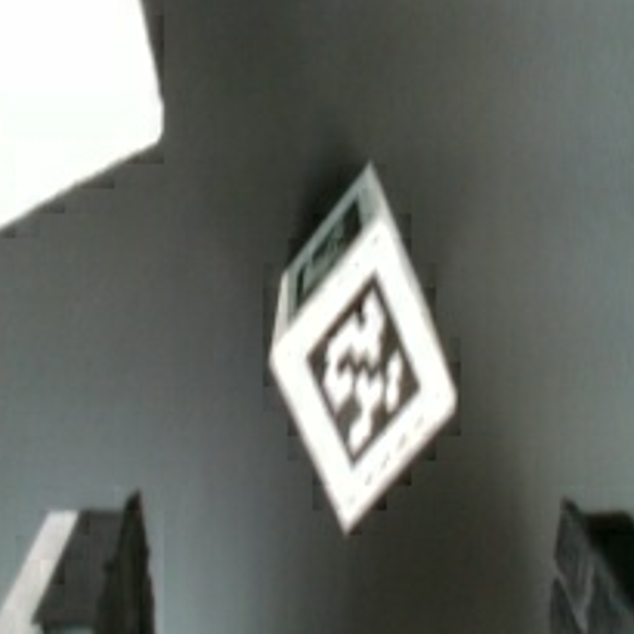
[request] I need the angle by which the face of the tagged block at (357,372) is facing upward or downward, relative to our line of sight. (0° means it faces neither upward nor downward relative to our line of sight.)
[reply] Downward by 23°
